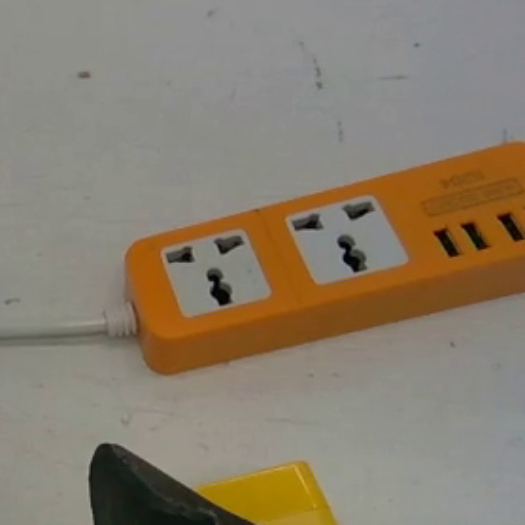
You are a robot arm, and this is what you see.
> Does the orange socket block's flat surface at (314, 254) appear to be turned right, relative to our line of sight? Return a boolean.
true
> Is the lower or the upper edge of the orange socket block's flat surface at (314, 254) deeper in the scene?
the upper edge
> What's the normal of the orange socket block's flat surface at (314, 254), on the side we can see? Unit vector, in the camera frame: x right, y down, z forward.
(0.11, -0.55, -0.83)
